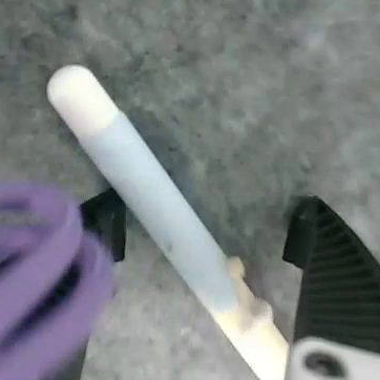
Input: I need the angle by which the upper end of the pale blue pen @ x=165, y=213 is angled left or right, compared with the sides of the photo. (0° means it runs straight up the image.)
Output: Left by 37 degrees
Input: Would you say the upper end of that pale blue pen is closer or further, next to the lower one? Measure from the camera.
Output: Closer
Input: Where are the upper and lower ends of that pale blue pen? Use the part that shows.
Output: x=58, y=69 and x=286, y=376
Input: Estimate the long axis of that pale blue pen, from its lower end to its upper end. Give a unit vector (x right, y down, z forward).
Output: x=-0.56, y=-0.77, z=-0.31
